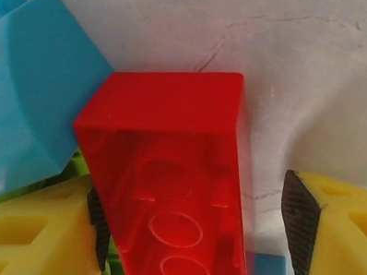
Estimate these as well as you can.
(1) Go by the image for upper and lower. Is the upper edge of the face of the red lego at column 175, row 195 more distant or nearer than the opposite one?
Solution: Nearer.
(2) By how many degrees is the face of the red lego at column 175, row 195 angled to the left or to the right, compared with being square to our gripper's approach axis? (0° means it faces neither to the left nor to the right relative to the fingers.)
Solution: 6 deg left.
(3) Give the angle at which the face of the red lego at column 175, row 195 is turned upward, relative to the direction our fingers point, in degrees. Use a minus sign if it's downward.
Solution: 2
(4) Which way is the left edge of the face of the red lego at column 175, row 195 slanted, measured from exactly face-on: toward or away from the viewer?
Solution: Away.
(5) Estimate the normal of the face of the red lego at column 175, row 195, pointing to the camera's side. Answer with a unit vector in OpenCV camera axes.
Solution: (-0.13, 0.60, -0.79)
